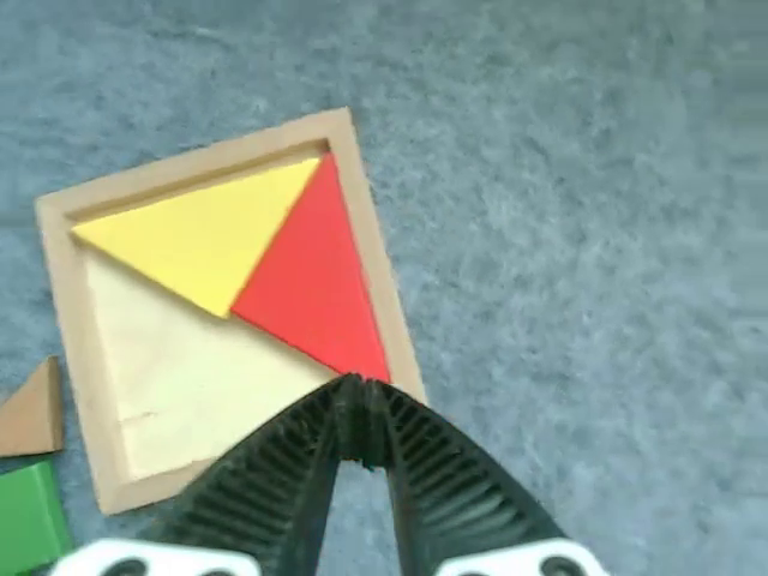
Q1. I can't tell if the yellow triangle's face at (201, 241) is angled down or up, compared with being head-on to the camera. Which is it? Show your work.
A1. Normal (right, down, forward): (-0.07, -0.13, -0.99)
Result: Up.

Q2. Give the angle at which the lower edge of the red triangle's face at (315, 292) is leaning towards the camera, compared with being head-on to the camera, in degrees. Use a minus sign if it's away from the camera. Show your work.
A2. Normal (right, down, forward): (-0.05, -0.10, -0.99)
Result: 6

